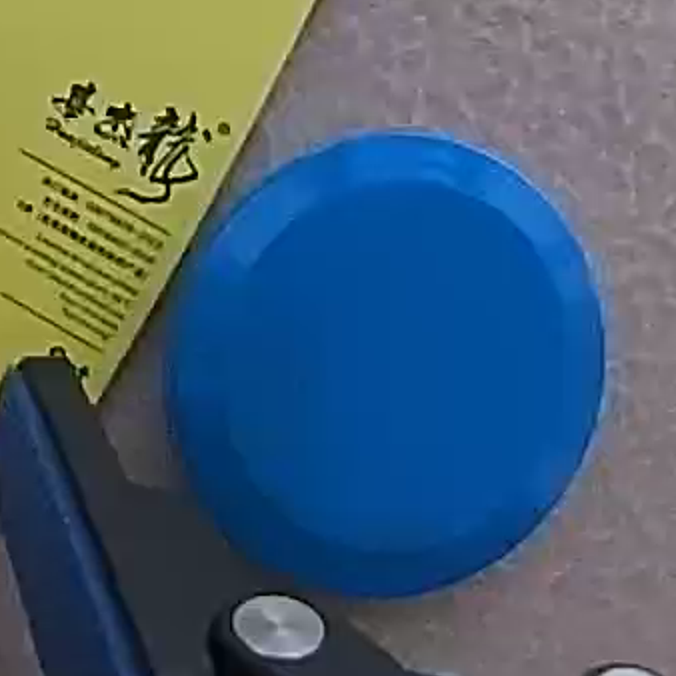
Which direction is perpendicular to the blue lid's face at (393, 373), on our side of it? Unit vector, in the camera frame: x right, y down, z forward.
[0.17, -0.01, -0.99]
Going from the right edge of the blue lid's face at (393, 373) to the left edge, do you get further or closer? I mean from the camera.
Closer
